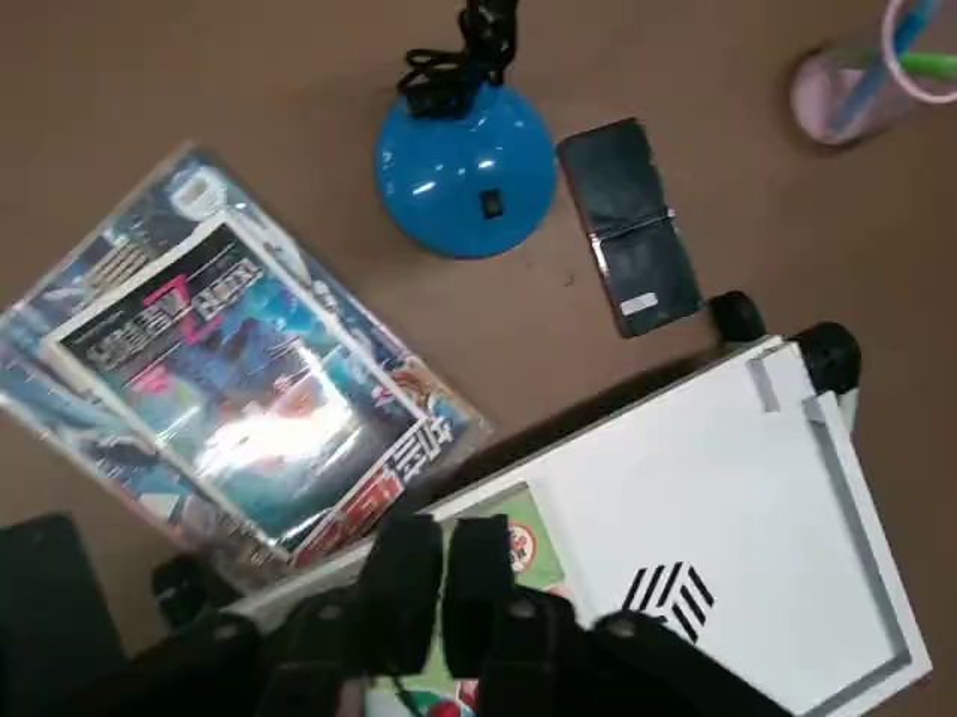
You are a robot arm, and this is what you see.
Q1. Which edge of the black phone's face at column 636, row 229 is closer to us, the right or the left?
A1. The left edge

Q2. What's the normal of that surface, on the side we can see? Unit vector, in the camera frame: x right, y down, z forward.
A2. x=0.17, y=0.02, z=-0.98

